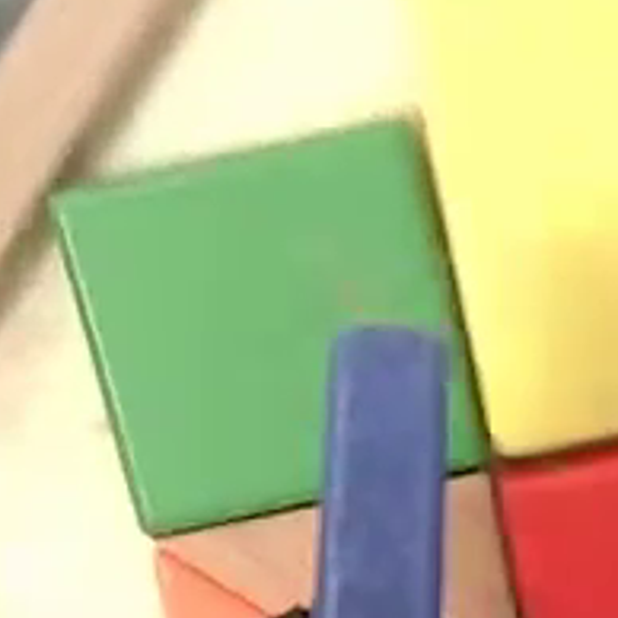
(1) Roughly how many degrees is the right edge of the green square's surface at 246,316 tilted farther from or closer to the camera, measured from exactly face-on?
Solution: 6 degrees closer.
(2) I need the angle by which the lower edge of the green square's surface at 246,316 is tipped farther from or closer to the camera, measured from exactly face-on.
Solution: 5 degrees farther.
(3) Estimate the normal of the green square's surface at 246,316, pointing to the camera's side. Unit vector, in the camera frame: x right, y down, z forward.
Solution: x=-0.06, y=0.08, z=-0.99
